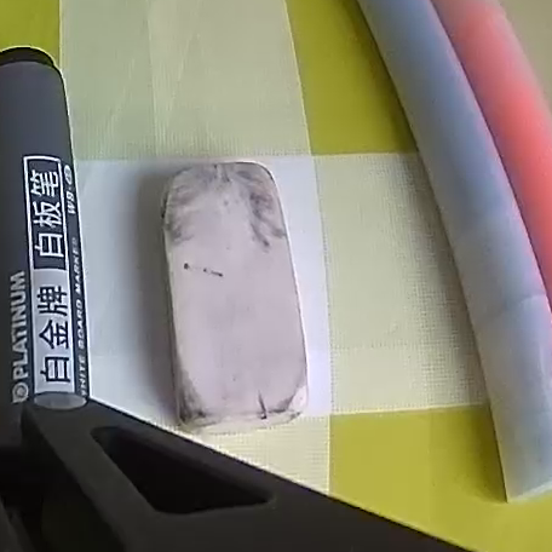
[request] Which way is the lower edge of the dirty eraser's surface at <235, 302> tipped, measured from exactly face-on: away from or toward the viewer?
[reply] toward the viewer
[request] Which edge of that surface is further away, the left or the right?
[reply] the right edge
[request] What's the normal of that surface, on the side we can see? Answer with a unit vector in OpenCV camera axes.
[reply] x=0.17, y=-0.40, z=-0.90
